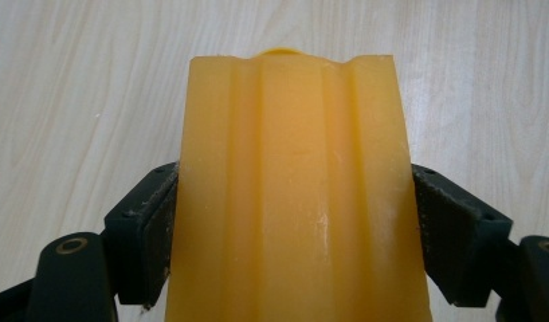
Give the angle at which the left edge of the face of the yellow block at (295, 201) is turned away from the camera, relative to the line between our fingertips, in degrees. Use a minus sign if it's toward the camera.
1
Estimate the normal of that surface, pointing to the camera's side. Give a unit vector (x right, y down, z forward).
[0.02, -0.24, -0.97]
